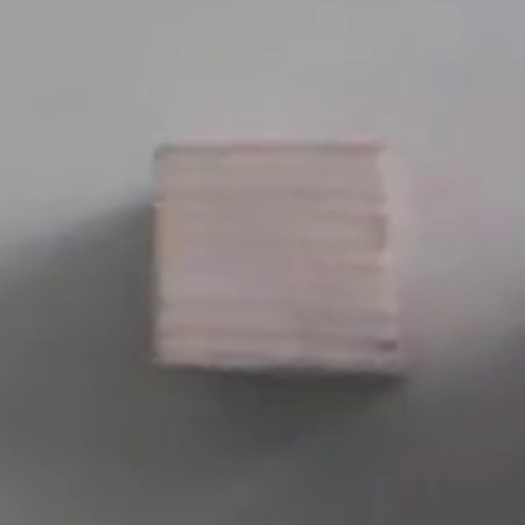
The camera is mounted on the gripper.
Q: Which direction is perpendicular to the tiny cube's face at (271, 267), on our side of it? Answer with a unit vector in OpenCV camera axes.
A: x=-0.17, y=-0.14, z=-0.98
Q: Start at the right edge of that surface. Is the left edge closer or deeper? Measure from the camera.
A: Deeper.
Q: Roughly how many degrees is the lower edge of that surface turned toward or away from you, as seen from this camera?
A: 8° toward me.
